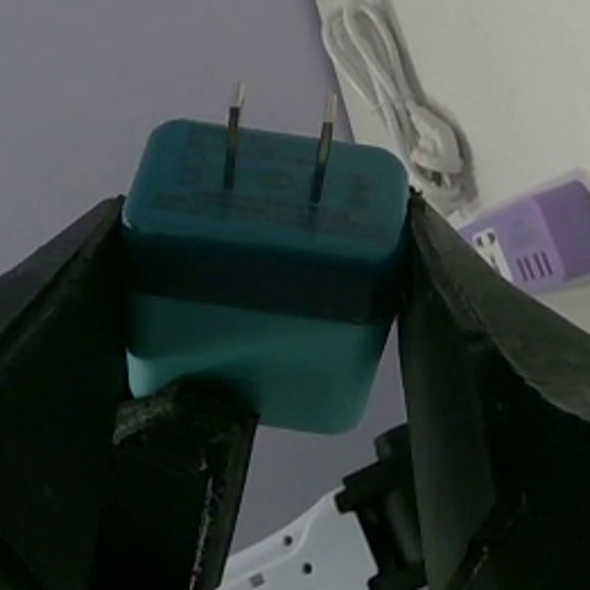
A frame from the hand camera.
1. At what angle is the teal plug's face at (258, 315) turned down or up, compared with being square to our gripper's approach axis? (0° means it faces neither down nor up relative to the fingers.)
Up by 14 degrees.
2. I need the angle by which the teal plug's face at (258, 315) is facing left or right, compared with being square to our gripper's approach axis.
Left by 3 degrees.
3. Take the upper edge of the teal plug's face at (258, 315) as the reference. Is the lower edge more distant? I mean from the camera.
Yes.
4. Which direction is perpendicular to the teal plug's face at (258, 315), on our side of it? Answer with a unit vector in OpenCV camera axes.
(-0.06, 0.74, -0.67)
